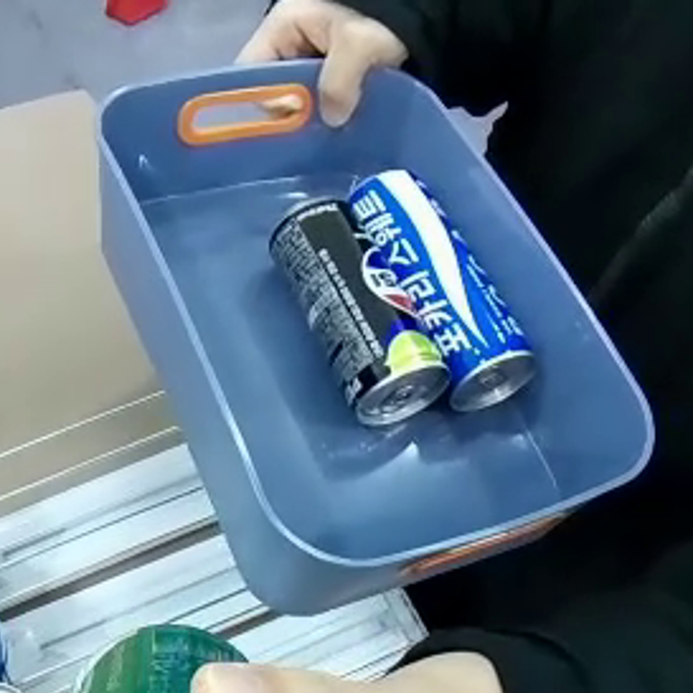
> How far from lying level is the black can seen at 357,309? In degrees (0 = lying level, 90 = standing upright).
4 degrees.
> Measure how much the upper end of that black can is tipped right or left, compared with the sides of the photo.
Left by 30 degrees.
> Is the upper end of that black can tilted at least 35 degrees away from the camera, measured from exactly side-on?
No.
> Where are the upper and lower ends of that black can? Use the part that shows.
296,207 and 415,414
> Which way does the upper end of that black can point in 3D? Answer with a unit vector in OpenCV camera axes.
(-0.43, -0.80, 0.42)
